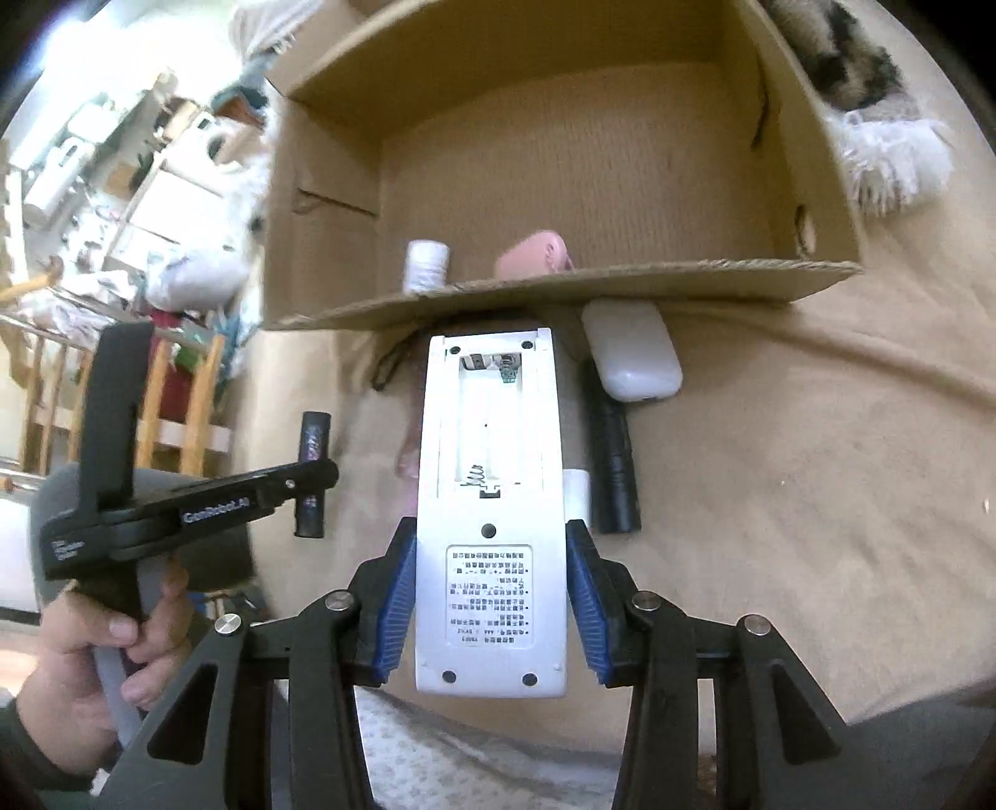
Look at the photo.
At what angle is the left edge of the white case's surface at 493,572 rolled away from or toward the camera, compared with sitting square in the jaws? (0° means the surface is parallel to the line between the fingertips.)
2° away from the camera.
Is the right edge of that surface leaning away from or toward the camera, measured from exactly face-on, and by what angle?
2° toward the camera.
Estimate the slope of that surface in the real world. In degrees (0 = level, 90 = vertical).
28°.
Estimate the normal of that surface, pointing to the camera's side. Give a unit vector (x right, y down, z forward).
[-0.02, -0.47, -0.88]
